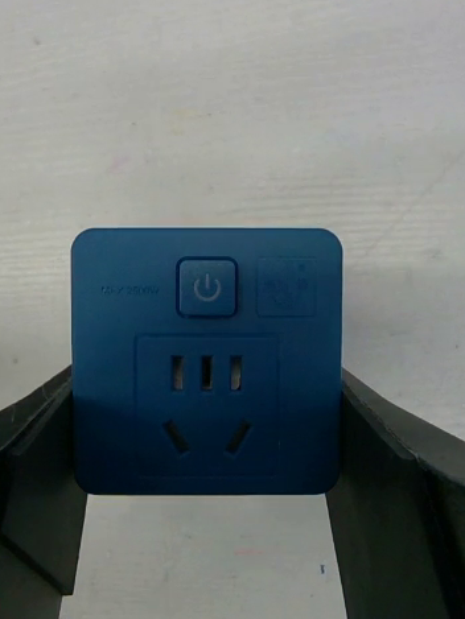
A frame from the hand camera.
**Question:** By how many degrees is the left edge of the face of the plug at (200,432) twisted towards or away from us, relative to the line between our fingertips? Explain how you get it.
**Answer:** Normal (right, down, forward): [0.02, 0.06, -1.00]
Line between the fingertips: [1.00, 0.00, 0.04]
Result: 1° away

